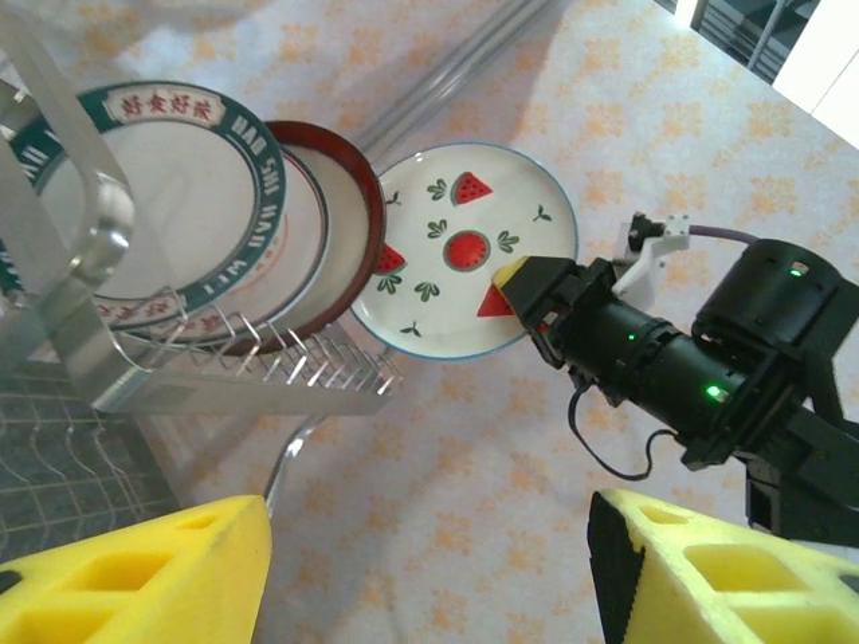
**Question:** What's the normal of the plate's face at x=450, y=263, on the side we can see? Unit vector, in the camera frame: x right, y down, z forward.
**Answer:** [-0.23, -0.35, -0.91]

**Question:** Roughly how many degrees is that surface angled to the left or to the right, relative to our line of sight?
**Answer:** 12° left

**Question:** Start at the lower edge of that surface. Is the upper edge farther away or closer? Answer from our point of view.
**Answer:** farther away

